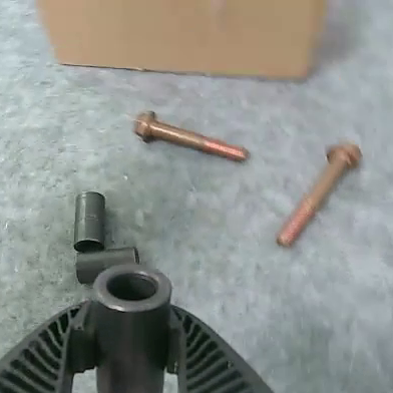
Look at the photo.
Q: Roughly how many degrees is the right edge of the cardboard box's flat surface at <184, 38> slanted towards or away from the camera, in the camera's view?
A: 15 degrees towards
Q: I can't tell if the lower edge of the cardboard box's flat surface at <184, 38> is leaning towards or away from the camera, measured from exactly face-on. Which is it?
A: Away
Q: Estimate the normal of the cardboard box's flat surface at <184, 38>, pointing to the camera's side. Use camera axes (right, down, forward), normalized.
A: x=-0.19, y=0.83, z=-0.52
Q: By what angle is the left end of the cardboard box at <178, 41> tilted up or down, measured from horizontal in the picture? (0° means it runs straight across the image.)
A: 1 degree up
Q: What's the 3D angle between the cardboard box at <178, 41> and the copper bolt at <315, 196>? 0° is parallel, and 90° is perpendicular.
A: 66 degrees
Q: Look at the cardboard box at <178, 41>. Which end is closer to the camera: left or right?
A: Right
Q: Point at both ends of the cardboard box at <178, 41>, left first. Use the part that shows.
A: <40, 38> and <319, 44>
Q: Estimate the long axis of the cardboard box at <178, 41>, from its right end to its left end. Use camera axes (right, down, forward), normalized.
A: x=-0.98, y=-0.12, z=0.18
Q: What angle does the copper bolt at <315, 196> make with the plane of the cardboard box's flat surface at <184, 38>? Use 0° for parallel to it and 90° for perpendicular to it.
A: 65 degrees
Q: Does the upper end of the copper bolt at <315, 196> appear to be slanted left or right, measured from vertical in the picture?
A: Right
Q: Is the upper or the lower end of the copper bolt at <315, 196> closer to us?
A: Lower
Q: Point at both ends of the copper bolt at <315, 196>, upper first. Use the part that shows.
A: <353, 143> and <281, 245>
